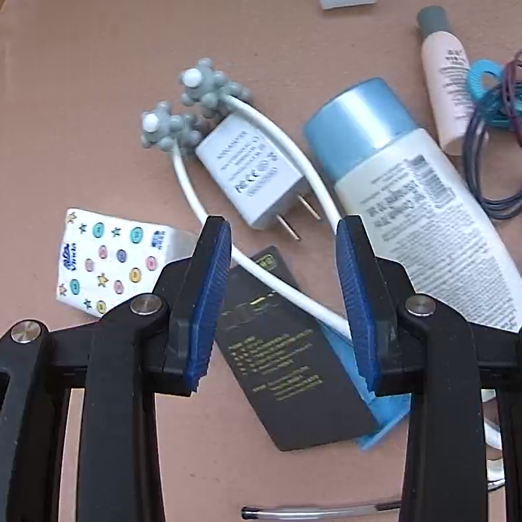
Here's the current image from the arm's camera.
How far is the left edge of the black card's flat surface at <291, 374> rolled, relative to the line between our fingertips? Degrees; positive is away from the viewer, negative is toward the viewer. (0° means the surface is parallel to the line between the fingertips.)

19

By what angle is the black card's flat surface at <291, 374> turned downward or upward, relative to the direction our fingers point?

35° up

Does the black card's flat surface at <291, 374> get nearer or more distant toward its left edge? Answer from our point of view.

more distant

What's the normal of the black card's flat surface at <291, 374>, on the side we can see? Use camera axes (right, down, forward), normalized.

x=-0.37, y=-0.01, z=-0.93

